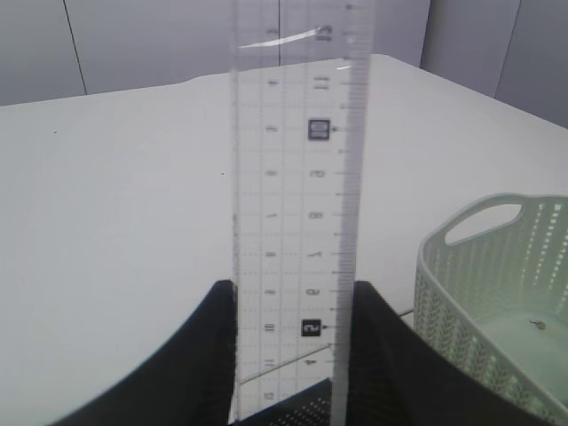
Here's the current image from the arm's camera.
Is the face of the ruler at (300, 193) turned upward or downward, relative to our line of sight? Down
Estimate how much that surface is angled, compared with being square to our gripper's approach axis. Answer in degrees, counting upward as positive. 7
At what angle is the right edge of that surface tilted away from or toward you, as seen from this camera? Toward by 2°
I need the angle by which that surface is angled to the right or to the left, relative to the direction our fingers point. Left by 4°
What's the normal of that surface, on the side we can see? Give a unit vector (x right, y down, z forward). x=-0.07, y=0.27, z=-0.96
